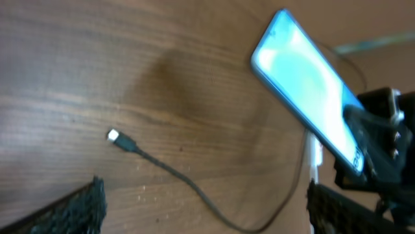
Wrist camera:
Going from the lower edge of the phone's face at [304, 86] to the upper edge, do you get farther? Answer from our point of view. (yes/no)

yes

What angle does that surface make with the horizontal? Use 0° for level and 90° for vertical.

19 degrees

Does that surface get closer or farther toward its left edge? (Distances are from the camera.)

closer

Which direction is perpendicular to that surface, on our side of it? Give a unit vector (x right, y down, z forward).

[0.48, -0.16, -0.86]

